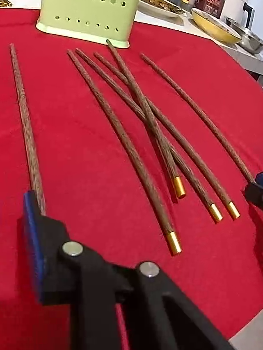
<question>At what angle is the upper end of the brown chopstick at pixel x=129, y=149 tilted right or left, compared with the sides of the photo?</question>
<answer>28° left</answer>
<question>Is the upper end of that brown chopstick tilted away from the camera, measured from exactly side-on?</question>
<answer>yes</answer>
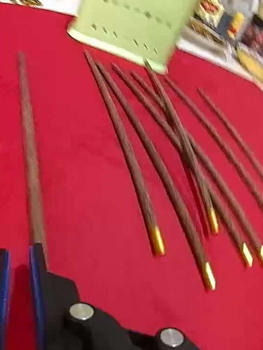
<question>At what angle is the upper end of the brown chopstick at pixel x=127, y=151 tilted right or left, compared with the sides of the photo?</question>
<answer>20° left</answer>
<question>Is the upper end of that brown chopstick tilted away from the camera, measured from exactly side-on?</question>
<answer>yes</answer>
